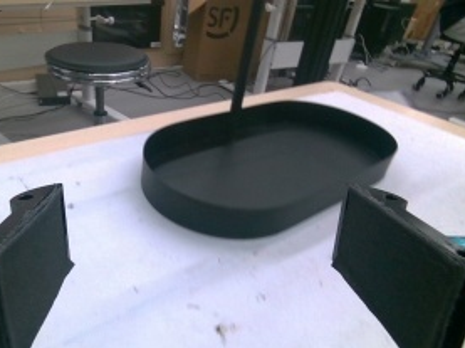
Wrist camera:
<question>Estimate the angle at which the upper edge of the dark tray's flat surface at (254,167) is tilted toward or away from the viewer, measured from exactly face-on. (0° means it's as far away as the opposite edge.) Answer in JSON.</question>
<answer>{"direction": "away", "degrees": 61}</answer>
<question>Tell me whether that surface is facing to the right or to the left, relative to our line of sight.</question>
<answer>Right</answer>
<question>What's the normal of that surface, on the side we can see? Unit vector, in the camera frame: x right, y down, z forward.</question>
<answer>(0.19, -0.84, -0.51)</answer>
